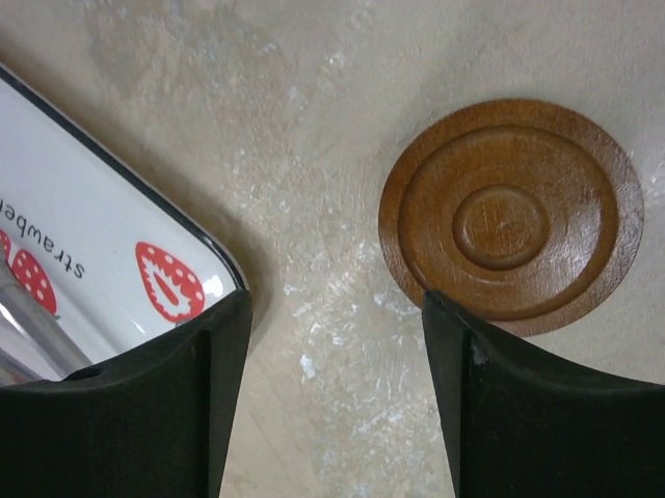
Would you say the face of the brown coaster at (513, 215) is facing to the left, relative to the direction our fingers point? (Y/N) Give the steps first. Normal (right, down, forward): x=-0.32, y=0.29, z=-0.90
Fingers: x=0.01, y=-0.77, z=0.64
Result: Y
